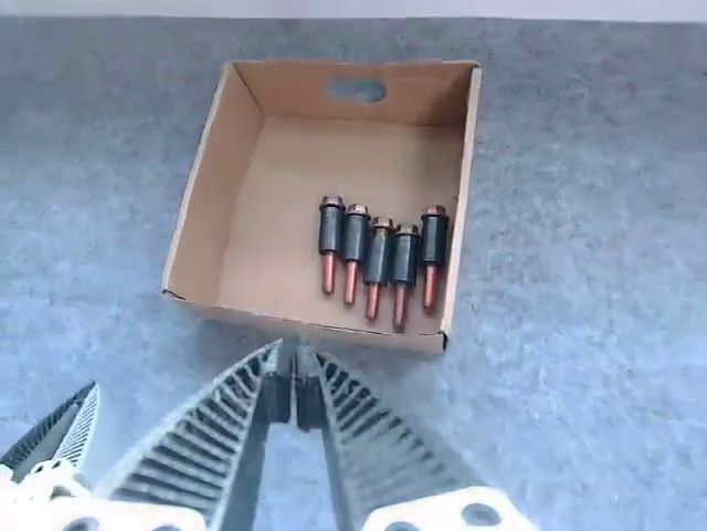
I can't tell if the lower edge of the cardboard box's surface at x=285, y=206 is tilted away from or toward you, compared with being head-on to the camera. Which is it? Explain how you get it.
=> Normal (right, down, forward): [-0.23, -0.32, -0.92]
Result: toward
